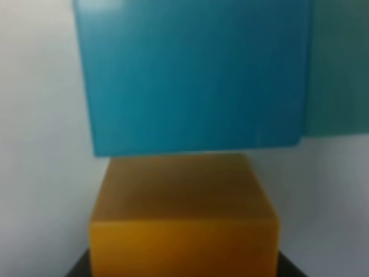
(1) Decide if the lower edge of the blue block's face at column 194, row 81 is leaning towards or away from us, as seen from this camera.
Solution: Away
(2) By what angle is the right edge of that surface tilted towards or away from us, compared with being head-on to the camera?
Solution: 6 degrees away
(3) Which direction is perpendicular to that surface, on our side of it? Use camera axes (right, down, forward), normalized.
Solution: [0.07, 0.30, -0.95]
